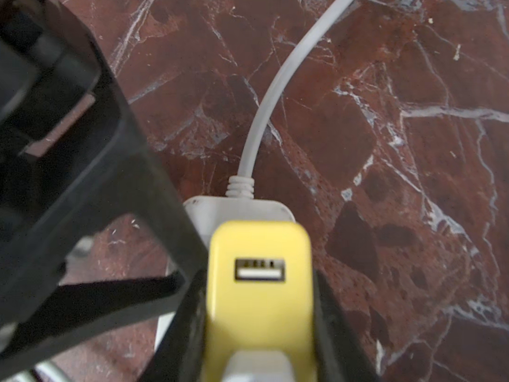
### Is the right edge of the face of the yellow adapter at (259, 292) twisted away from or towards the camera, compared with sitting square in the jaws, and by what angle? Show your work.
Normal (right, down, forward): x=-0.01, y=-0.17, z=-0.99
Line between the fingertips: x=1.00, y=0.01, z=-0.01
Result: 0 deg.

